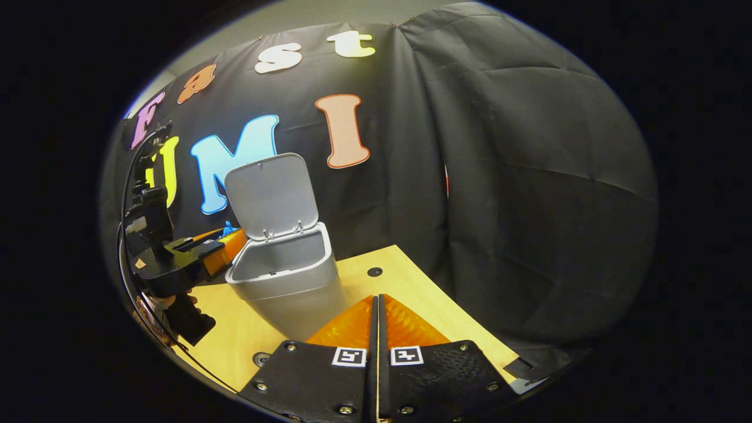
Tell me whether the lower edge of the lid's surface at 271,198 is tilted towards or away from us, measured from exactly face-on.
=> away
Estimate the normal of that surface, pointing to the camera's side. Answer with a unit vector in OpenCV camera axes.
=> (0.33, 0.39, -0.86)
